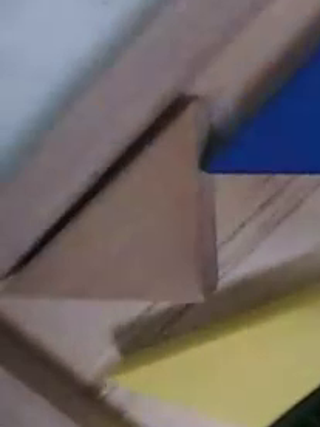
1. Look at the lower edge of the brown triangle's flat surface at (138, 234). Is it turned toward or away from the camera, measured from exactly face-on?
Away from the camera
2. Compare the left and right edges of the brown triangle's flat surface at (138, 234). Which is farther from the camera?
The left edge
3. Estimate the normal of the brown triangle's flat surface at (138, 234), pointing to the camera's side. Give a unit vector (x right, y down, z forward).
(-0.40, 0.29, -0.87)
